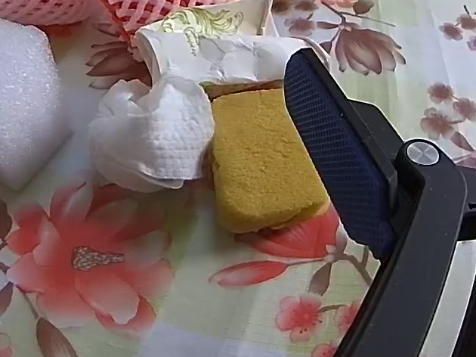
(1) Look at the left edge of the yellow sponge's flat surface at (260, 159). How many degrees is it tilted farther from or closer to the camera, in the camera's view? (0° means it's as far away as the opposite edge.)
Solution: 10 degrees closer to the camera
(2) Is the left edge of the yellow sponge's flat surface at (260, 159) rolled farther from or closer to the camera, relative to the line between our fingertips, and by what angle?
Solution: 4 degrees farther from the camera
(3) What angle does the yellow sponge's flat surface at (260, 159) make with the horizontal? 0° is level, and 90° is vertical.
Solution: 2 degrees
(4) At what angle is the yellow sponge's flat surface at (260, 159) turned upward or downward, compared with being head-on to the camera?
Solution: 32 degrees upward
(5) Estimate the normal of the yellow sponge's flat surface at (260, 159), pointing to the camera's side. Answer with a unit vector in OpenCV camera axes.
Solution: [0.11, -0.49, -0.86]
